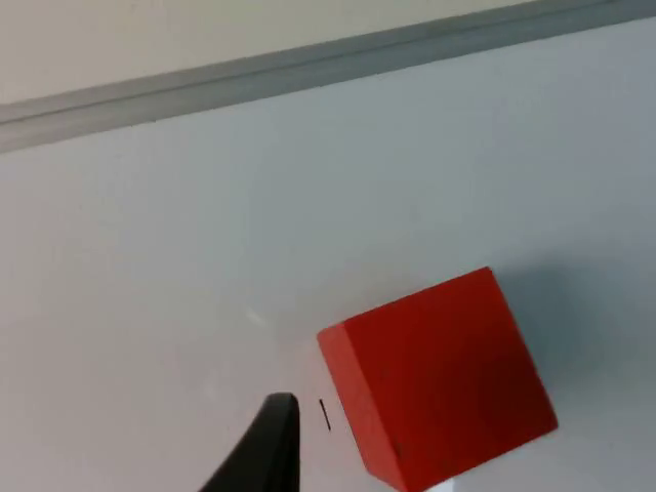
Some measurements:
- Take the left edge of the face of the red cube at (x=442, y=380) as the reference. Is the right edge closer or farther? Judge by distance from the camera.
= farther
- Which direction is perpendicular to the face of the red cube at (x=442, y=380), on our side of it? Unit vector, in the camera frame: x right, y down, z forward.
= [0.14, -0.26, -0.96]
